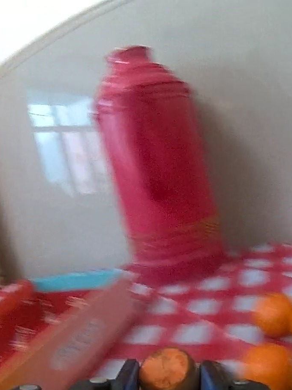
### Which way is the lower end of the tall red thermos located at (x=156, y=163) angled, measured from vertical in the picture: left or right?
Right

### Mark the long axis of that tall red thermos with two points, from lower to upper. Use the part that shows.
(x=183, y=283) and (x=129, y=46)

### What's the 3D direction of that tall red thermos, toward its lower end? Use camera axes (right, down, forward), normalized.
[0.23, 0.97, 0.08]

